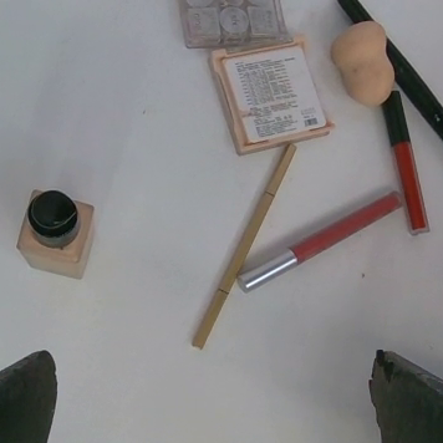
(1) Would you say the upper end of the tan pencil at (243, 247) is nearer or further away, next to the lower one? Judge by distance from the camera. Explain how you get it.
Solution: Ends: upper (293, 144); lower (196, 347)
Axis, lower to upper (right, down, forward): (0.42, -0.85, 0.31)
Result: Further away
